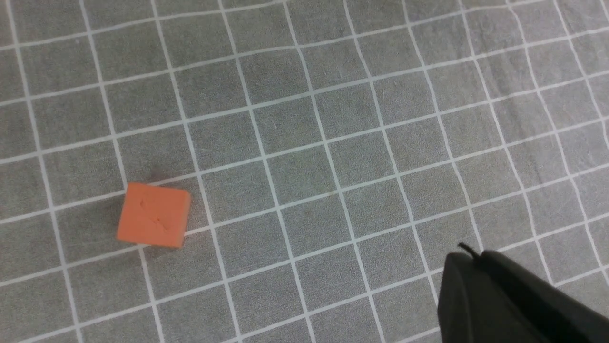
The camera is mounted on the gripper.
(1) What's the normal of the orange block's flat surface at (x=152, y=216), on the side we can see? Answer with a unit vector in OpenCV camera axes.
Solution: (0.22, -0.16, -0.96)
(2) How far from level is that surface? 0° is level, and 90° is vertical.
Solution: 1°
